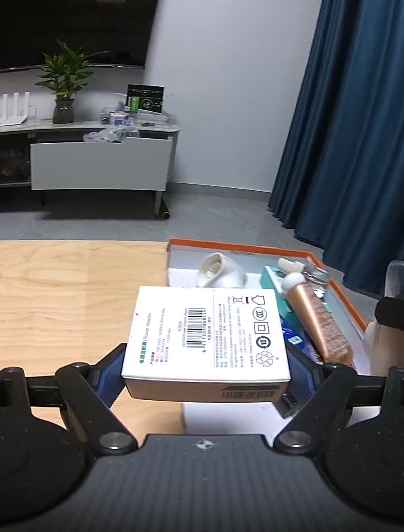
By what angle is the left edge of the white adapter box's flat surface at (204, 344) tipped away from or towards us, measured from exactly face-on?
Away from us by 2 degrees
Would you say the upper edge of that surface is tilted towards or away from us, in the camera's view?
Away from us
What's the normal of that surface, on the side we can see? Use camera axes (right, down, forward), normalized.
[-0.03, -0.75, -0.66]
